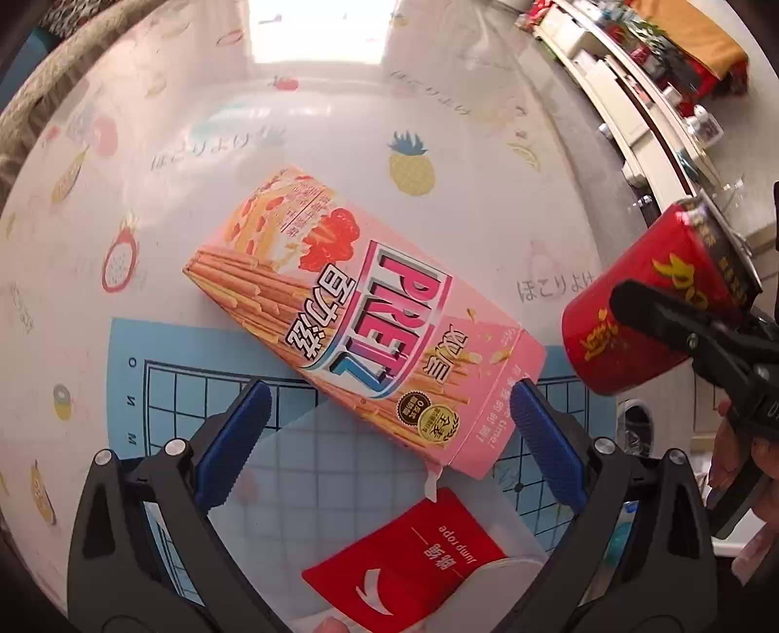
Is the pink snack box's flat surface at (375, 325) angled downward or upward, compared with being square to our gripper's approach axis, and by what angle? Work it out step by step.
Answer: Normal (right, down, forward): (0.19, -0.20, -0.96)
Fingers: (0.00, -0.30, 0.95)
Result: upward by 29°
